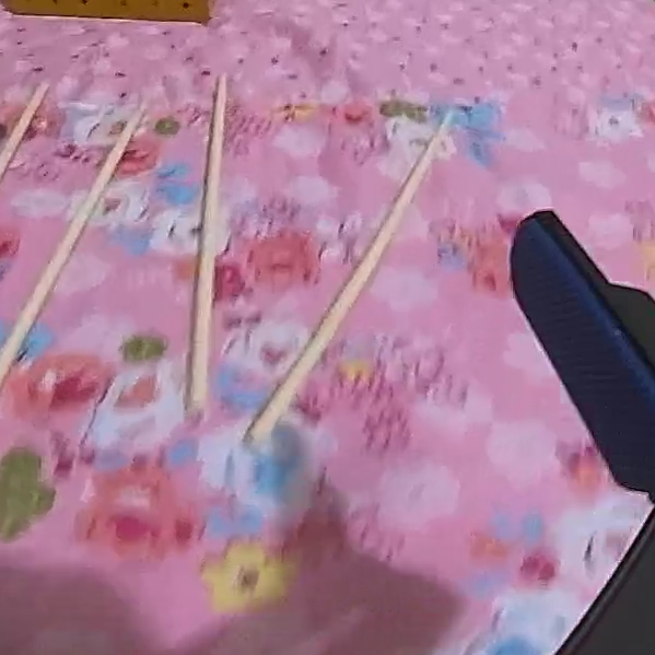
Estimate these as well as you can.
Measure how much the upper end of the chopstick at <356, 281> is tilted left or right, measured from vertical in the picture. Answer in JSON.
{"direction": "right", "degrees": 31}

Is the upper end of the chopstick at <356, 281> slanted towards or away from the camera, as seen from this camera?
away

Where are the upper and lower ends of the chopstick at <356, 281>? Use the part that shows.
<449, 113> and <252, 442>

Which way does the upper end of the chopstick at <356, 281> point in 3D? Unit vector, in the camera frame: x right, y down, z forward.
[0.41, -0.68, 0.61]

